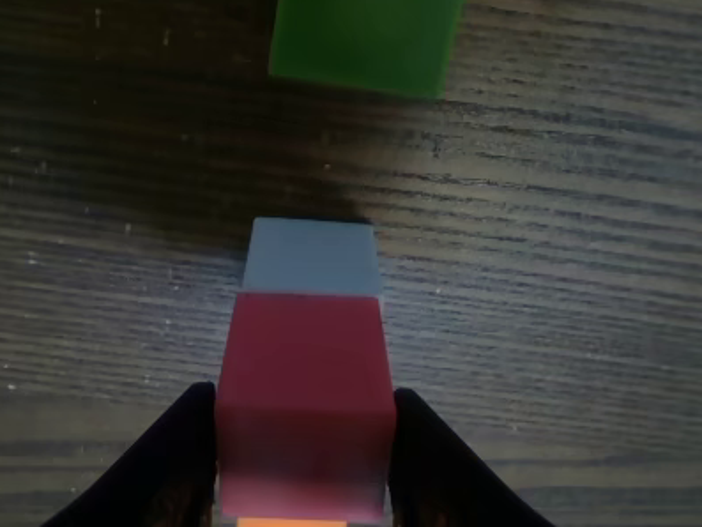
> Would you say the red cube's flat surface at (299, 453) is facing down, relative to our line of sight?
yes
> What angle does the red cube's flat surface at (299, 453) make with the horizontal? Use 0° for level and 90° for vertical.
11 degrees
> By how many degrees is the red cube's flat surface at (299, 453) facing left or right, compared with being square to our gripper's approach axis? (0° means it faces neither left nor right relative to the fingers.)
right by 2 degrees
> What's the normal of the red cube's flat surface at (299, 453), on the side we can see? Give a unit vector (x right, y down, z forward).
x=0.05, y=0.37, z=-0.93
